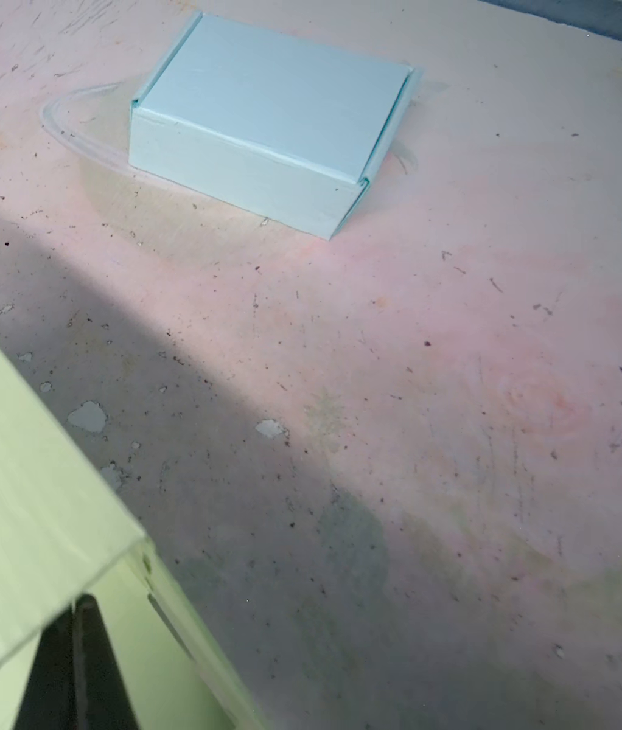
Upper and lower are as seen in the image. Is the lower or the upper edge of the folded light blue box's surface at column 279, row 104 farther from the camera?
Upper.

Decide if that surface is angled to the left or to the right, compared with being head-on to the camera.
Right.

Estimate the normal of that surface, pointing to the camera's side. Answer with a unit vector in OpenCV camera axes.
x=0.38, y=-0.41, z=-0.83

